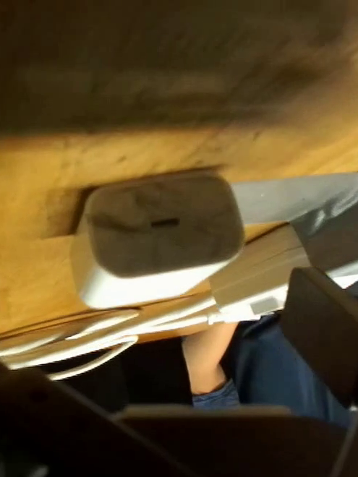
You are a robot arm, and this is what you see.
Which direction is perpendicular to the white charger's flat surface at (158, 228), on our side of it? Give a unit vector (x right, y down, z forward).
x=0.29, y=-0.22, z=-0.93
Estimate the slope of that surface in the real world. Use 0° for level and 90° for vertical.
84 degrees
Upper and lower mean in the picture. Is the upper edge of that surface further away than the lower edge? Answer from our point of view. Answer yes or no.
Yes
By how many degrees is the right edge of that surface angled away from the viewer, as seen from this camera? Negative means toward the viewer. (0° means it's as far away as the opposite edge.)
15
